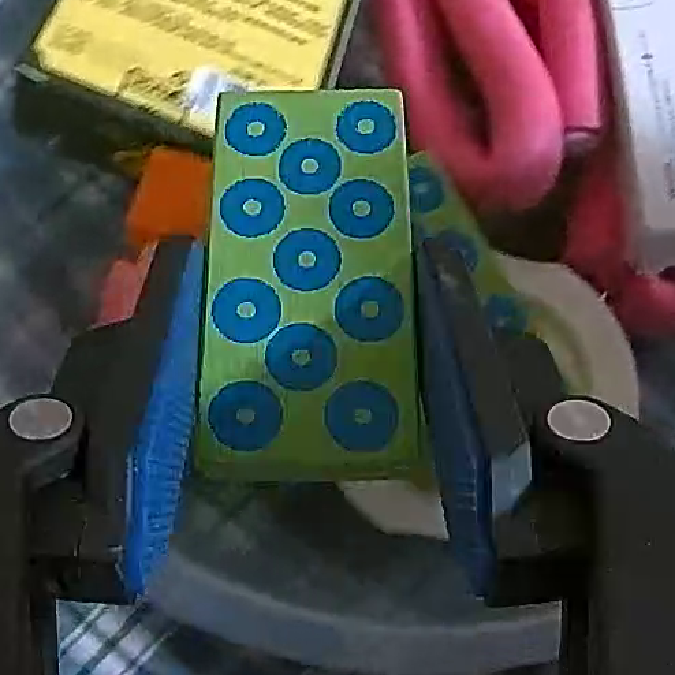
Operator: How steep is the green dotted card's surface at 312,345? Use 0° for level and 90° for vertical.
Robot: 11°
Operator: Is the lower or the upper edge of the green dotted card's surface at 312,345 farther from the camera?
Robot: the upper edge
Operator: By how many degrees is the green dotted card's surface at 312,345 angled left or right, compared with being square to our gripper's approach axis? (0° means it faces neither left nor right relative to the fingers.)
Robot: 3° left
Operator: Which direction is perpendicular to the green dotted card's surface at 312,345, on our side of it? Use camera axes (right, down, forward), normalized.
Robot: (0.01, -0.16, -0.99)
